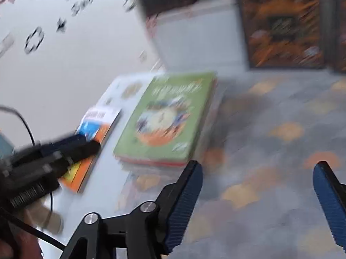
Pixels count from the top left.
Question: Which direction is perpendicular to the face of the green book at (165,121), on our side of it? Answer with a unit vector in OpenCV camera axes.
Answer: [-0.42, -0.63, -0.65]

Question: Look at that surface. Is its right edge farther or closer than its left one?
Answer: closer

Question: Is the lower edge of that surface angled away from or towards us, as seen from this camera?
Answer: towards us

